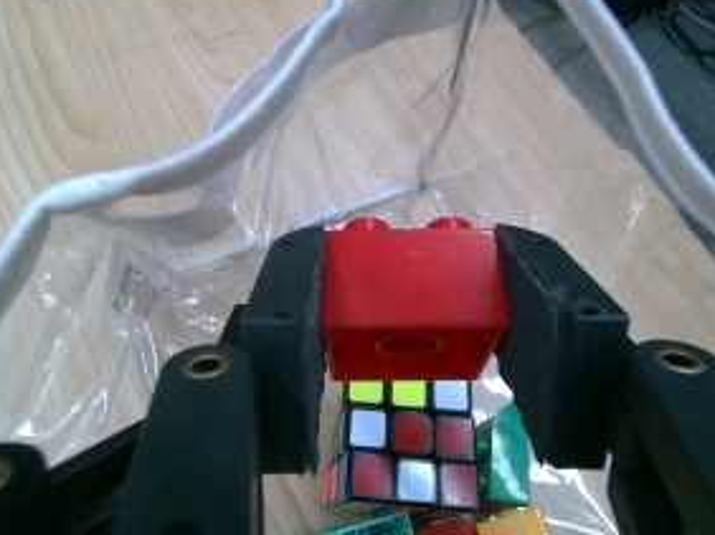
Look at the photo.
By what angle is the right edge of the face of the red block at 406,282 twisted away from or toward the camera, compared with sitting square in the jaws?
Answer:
1° toward the camera
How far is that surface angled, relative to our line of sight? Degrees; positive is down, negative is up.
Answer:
-29
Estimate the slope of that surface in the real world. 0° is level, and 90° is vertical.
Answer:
11°
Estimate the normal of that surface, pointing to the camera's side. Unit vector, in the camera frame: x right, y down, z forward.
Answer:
(-0.02, -0.50, -0.87)
